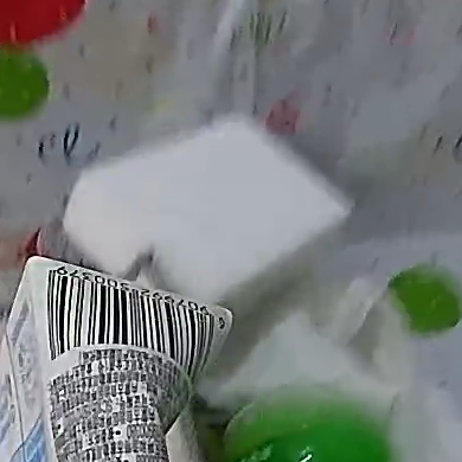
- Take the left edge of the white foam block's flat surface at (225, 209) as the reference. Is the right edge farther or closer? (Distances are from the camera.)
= farther
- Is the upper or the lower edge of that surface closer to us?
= lower
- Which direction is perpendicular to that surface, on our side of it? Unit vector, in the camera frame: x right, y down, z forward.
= (0.41, -0.60, -0.68)
